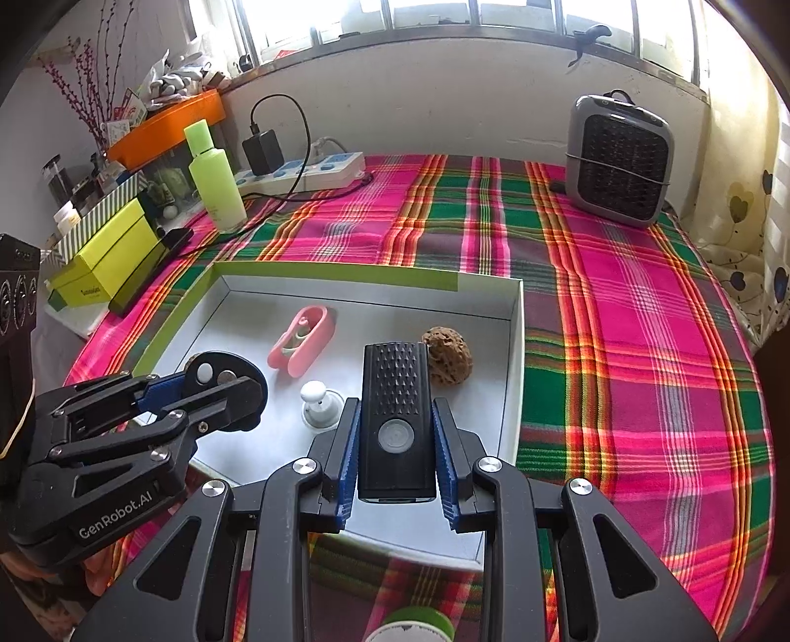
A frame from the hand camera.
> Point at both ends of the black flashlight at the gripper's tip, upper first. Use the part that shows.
(x=398, y=341) and (x=397, y=503)
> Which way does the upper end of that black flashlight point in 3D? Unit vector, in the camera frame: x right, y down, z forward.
x=0.01, y=-0.78, z=0.63
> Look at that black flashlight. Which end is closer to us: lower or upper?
the lower end
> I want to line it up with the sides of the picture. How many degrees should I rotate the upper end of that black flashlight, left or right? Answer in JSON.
{"turn": "none", "degrees": 0}
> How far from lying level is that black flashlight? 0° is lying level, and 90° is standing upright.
2°
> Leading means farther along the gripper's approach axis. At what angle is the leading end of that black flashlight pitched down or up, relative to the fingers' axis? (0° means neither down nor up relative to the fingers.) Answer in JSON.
{"direction": "up", "degrees": 38}
